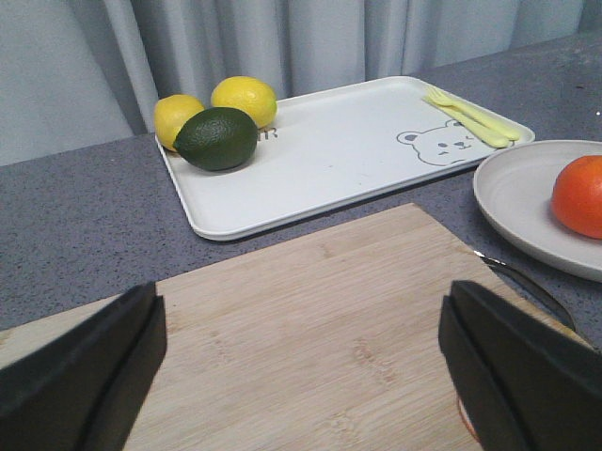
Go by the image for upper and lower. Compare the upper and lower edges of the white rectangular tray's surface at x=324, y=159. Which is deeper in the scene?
Upper
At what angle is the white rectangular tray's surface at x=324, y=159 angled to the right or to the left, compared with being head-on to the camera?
Left by 5°
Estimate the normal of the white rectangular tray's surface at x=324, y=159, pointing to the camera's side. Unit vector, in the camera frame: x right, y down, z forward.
(-0.06, -0.81, -0.58)
